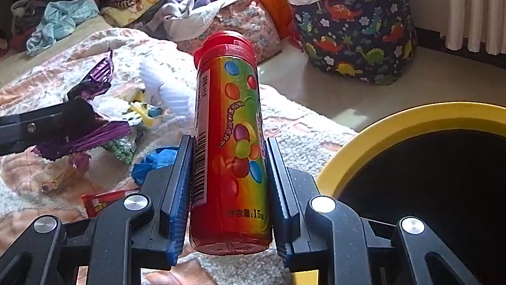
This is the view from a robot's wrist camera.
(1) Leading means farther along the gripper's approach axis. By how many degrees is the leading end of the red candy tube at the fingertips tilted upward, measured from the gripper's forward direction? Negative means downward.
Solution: 35
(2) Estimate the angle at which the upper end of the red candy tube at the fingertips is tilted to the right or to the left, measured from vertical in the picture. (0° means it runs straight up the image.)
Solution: 0°
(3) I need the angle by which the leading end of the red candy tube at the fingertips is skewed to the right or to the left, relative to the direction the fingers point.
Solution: to the left by 1°
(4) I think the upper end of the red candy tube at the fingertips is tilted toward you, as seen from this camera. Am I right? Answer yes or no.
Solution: no
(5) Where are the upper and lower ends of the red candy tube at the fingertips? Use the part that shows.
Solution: <226, 31> and <228, 255>
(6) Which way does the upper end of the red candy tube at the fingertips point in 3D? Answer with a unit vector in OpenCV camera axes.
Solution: x=-0.05, y=-0.89, z=0.45
